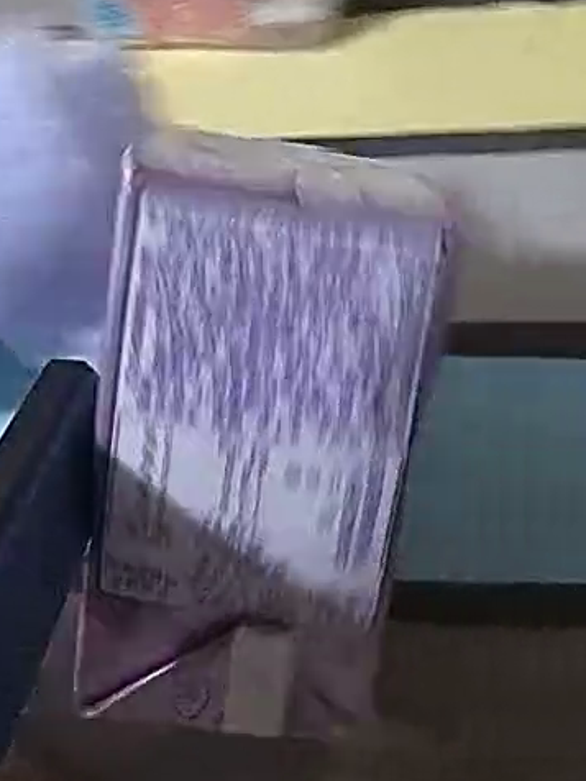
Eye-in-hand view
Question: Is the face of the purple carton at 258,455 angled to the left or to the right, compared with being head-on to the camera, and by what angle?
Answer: to the left by 4°

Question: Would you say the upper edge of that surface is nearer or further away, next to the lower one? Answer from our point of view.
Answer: nearer

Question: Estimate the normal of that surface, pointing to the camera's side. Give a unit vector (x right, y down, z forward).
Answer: [-0.03, 0.27, -0.96]

